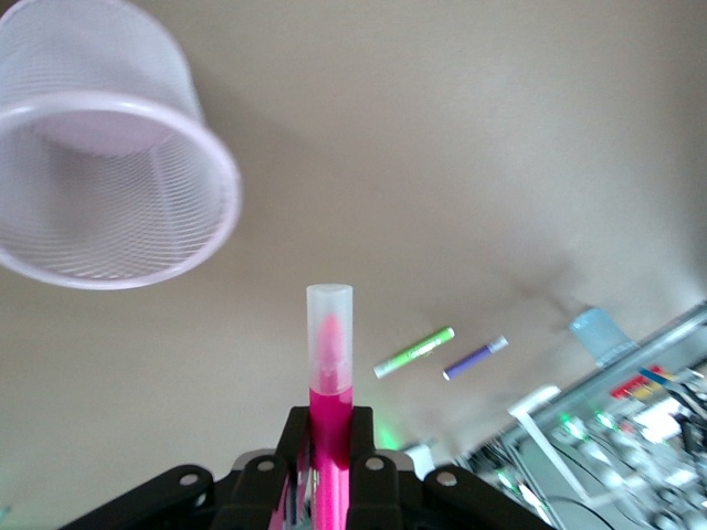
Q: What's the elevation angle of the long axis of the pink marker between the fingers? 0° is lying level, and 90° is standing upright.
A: 43 degrees
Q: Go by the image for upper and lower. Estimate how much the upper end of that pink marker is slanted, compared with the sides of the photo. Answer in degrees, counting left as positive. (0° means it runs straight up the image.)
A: 0
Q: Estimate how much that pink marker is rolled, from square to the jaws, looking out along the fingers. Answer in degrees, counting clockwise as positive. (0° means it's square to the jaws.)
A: 1
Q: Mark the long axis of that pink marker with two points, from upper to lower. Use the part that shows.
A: (x=330, y=284) and (x=331, y=529)
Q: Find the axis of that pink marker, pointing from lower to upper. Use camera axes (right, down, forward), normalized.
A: x=0.00, y=-1.00, z=-0.07
